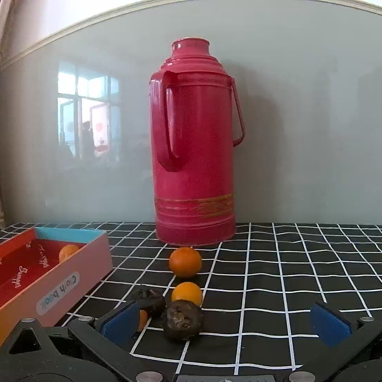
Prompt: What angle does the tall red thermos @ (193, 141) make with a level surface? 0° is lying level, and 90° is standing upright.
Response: 88°

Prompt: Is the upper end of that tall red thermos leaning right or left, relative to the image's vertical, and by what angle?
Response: 0°

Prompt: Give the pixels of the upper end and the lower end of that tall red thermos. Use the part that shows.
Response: (195, 37) and (194, 246)

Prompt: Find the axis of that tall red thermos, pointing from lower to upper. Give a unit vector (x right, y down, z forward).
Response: x=-0.02, y=-0.98, z=-0.21

